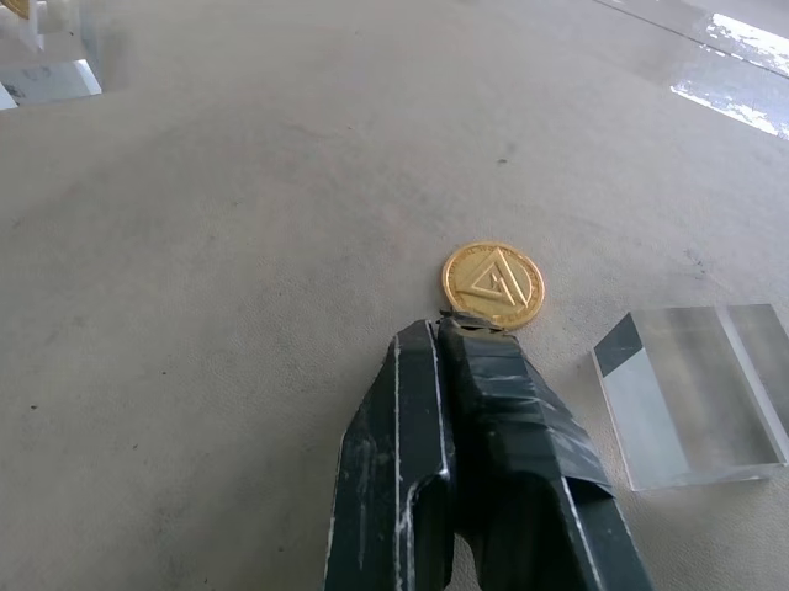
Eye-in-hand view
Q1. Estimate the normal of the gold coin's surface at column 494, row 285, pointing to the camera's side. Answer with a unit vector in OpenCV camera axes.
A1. x=0.06, y=-0.54, z=-0.84

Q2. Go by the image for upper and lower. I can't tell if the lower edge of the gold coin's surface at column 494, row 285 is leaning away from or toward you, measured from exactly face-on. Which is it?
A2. toward me

